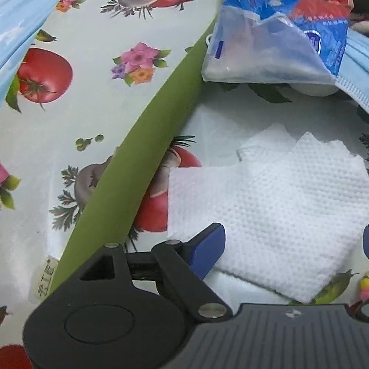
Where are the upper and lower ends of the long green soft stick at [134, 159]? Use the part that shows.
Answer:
[228, 30] and [70, 302]
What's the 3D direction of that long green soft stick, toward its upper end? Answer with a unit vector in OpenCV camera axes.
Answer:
x=0.43, y=-0.84, z=0.33
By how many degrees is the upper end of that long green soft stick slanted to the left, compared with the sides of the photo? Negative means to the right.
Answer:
-30
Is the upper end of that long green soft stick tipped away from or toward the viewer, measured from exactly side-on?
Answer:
away
